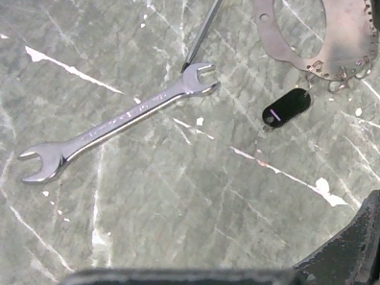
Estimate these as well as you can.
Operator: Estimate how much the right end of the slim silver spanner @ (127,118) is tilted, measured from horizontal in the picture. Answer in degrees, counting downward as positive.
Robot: -28
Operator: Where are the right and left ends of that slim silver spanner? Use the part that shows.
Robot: (216,70) and (18,176)
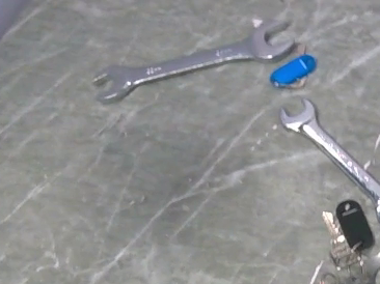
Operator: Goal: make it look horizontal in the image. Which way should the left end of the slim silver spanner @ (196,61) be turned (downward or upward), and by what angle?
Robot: turn it 14 degrees upward
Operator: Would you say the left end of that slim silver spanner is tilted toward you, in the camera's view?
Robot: no
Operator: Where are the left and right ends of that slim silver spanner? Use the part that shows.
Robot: (92,88) and (293,36)
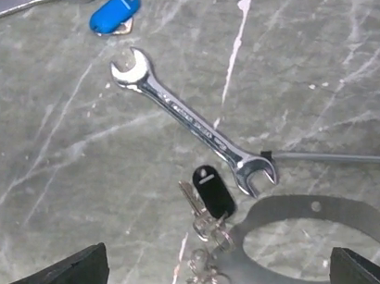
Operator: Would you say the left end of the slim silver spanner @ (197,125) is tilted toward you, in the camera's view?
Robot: no
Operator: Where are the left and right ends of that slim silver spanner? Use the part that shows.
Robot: (116,57) and (271,188)
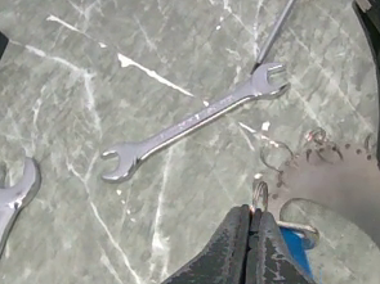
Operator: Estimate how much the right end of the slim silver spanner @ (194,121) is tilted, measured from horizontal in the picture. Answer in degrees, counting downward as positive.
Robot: -29
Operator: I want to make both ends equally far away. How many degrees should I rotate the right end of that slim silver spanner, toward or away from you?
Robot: turn it 6 degrees away from me
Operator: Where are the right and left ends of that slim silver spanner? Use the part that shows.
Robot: (286,71) and (99,173)
